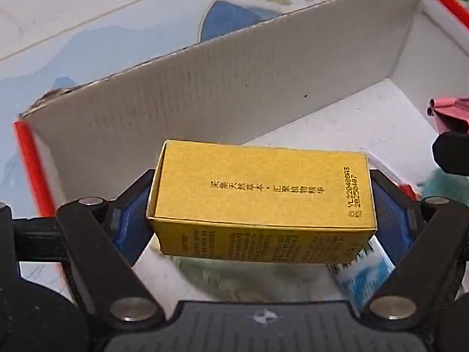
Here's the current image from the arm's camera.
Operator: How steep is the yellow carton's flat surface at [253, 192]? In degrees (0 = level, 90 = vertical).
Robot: 4°
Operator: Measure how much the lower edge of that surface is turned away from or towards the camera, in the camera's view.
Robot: 30° towards
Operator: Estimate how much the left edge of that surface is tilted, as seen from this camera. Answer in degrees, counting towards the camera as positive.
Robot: 5
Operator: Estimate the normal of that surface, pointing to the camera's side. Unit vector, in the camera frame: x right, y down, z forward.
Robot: x=0.04, y=-0.54, z=-0.84
